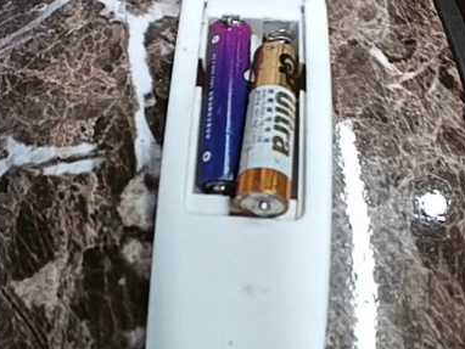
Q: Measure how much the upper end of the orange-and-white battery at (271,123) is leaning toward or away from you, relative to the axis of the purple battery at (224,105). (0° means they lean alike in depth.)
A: away from me by 6°
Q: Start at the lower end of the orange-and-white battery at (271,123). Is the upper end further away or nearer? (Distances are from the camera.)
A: further away
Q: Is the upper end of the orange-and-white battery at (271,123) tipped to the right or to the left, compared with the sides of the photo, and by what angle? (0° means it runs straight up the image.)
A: to the right by 5°
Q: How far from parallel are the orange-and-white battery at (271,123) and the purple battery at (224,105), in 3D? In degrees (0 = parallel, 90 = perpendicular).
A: 7°
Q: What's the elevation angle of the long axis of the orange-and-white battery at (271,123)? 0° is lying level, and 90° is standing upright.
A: 7°
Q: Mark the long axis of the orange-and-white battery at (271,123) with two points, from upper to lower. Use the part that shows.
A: (279,28) and (262,217)
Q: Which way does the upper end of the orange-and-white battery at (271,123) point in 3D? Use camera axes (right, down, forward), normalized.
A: x=0.12, y=-0.88, z=0.45
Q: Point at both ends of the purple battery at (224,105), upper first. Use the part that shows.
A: (233,17) and (216,193)
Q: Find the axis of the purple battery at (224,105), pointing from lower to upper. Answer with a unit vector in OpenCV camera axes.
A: x=0.08, y=-0.93, z=0.36
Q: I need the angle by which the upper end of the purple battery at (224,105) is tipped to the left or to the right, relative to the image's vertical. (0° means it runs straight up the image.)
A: to the right by 6°
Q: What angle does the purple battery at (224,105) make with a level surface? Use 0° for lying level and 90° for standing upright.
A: 0°
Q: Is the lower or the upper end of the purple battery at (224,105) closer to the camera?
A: the lower end
